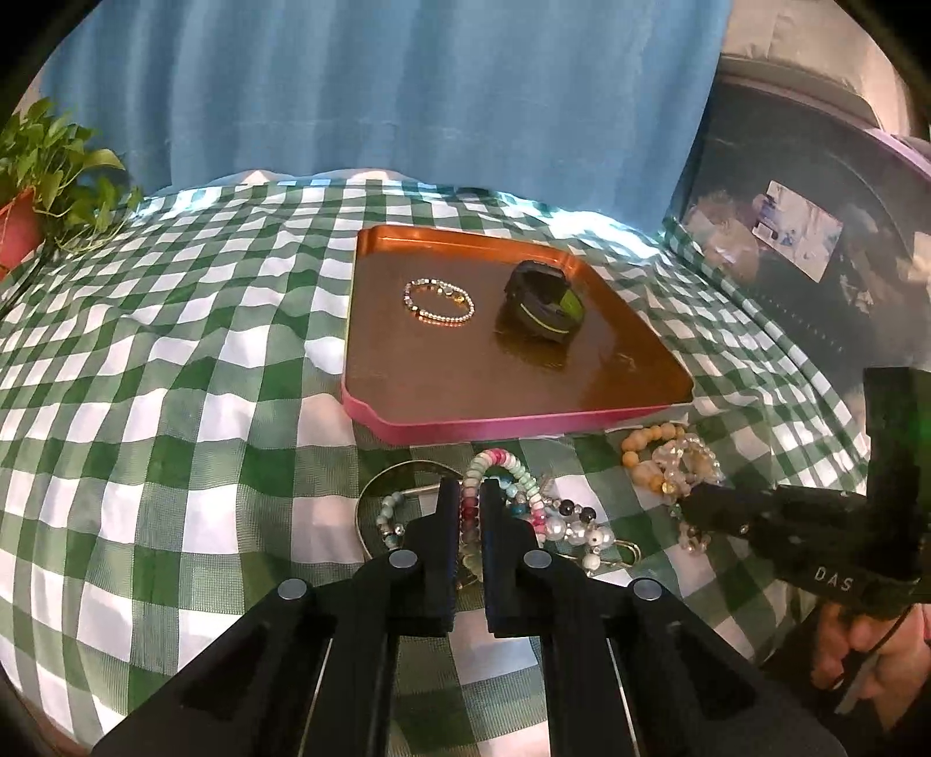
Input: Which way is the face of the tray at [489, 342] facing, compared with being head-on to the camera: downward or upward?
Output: Up
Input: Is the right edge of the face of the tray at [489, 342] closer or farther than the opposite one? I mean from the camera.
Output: Farther
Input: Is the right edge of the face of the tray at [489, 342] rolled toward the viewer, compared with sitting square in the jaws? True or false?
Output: False
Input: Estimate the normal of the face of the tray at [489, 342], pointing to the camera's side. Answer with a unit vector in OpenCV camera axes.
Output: [0.19, -0.71, -0.67]
